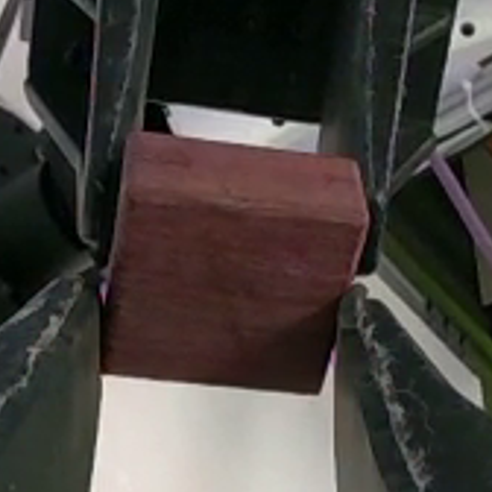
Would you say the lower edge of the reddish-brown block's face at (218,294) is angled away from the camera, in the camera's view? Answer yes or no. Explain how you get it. Normal (right, down, forward): x=-0.04, y=0.62, z=-0.79
Result: Yes
